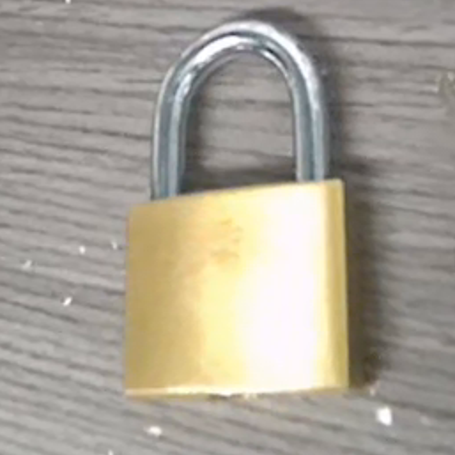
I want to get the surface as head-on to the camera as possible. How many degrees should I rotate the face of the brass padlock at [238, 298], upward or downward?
turn it 8 deg down

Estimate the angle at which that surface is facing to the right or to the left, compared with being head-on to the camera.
26 deg left

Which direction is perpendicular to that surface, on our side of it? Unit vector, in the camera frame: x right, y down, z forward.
(-0.45, -0.18, -0.88)

